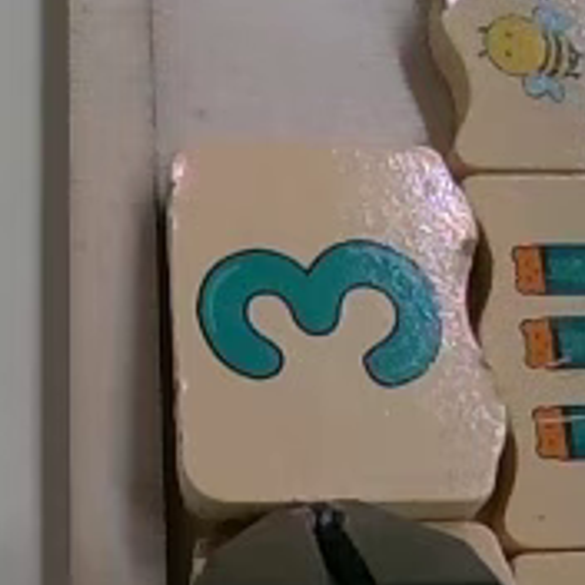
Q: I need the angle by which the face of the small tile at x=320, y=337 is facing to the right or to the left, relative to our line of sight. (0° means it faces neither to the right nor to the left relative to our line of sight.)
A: right by 11 degrees
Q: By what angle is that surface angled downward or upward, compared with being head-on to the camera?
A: up by 25 degrees
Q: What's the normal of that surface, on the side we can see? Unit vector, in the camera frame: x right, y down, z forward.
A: (0.15, -0.44, -0.88)
